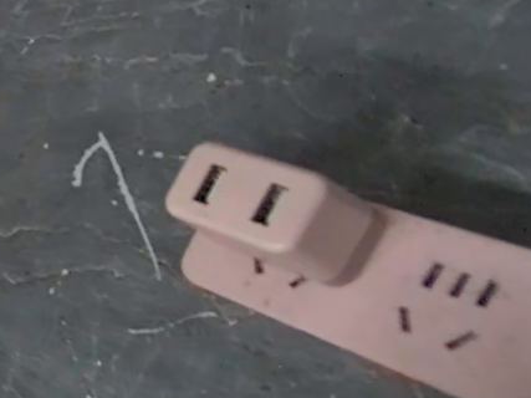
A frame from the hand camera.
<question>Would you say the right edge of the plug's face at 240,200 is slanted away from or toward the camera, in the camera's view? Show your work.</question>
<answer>Normal (right, down, forward): x=-0.34, y=-0.27, z=-0.90
Result: toward</answer>
